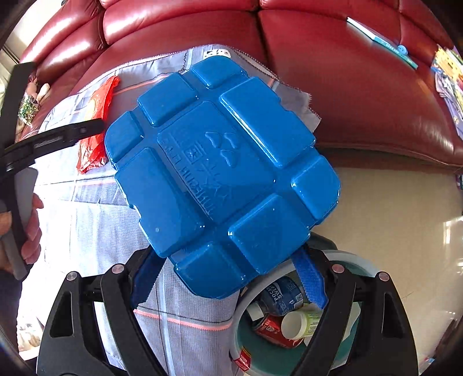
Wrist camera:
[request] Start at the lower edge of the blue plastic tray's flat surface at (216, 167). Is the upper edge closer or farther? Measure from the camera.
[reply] Farther.
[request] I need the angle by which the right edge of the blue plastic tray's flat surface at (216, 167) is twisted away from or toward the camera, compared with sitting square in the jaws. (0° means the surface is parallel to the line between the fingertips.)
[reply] Away by 3 deg.
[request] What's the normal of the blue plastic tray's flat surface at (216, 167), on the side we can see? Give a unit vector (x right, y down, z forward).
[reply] [0.06, -0.08, -1.00]
